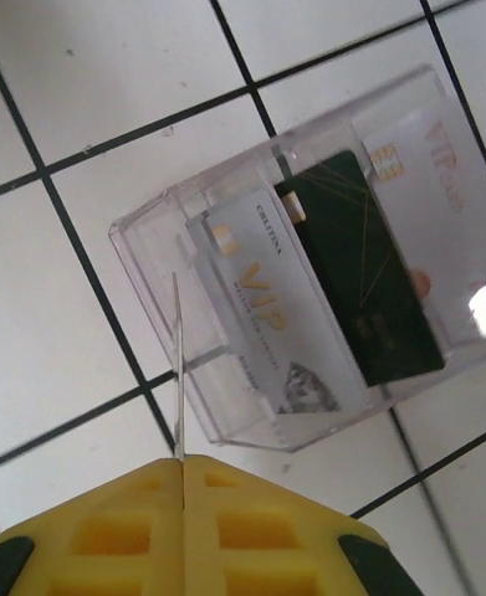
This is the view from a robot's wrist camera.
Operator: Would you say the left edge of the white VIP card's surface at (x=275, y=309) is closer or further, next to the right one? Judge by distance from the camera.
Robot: further
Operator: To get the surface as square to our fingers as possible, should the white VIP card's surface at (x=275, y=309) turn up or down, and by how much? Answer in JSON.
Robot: {"turn": "up", "degrees": 7}
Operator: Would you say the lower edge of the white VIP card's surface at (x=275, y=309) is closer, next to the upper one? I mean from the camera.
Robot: no
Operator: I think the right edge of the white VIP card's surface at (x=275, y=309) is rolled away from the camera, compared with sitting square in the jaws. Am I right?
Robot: no
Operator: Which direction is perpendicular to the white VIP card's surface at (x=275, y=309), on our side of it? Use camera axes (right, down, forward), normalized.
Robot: (-0.61, 0.39, -0.68)
